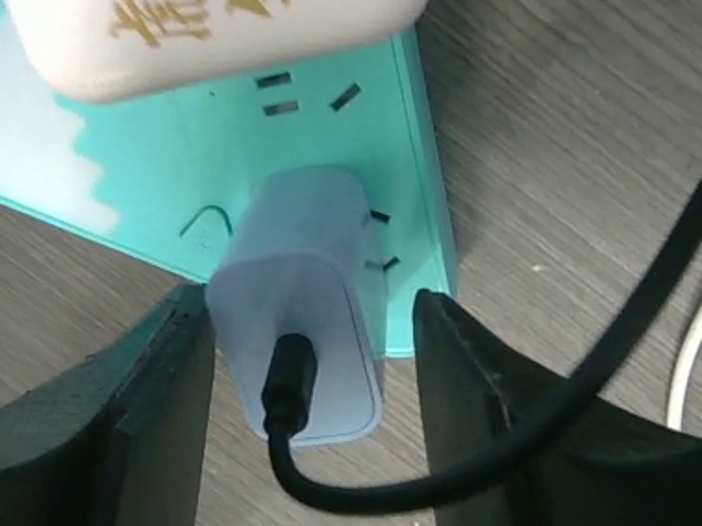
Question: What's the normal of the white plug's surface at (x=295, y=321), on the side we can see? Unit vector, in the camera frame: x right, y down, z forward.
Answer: x=-0.06, y=0.44, z=-0.90

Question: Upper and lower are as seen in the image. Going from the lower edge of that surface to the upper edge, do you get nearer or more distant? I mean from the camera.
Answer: Nearer.

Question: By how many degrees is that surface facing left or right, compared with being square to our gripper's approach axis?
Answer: Left by 6°.

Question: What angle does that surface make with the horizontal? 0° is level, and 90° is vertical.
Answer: 14°.

